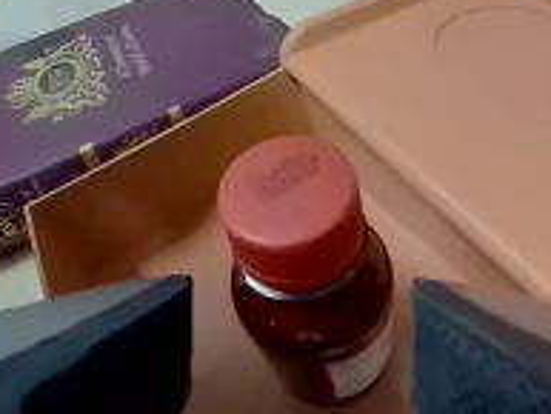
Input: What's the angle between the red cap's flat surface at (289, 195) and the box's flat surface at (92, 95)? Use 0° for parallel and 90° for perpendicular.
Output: 4 degrees
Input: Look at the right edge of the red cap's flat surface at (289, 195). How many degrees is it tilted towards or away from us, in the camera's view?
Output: 8 degrees towards
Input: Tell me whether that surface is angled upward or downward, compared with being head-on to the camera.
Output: up
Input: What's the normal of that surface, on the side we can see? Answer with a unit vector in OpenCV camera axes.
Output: (-0.14, -0.54, -0.83)
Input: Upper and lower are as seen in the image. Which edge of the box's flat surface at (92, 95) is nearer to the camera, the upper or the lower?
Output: lower
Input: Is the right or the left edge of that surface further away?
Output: left
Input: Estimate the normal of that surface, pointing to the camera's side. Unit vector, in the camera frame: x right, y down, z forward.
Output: (-0.13, -0.59, -0.80)
